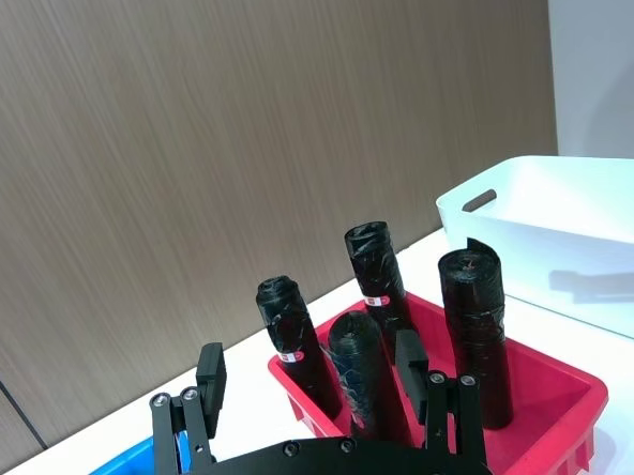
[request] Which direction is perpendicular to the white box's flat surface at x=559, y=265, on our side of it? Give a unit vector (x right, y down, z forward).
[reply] (-0.79, 0.50, -0.36)
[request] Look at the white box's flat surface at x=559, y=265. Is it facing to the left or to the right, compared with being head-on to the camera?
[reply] To the left
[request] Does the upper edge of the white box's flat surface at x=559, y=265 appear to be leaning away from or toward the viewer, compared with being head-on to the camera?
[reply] Toward the viewer
